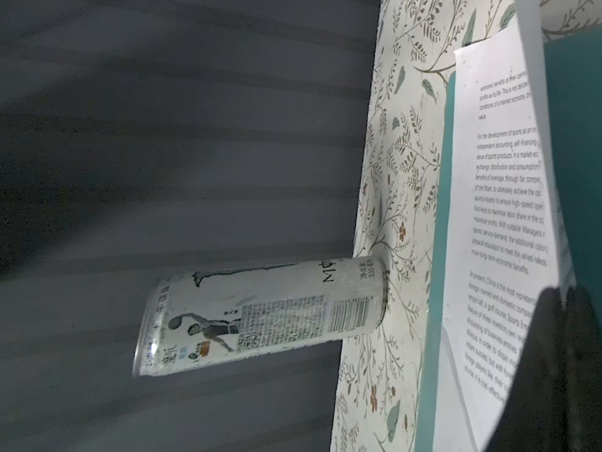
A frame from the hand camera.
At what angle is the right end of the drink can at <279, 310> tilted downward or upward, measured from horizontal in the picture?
up by 9 degrees
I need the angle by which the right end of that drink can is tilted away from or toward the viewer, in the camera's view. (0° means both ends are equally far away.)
away by 7 degrees
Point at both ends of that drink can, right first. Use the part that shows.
<387, 292> and <139, 332>
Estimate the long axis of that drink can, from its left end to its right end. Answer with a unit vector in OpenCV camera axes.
x=0.99, y=0.03, z=0.14
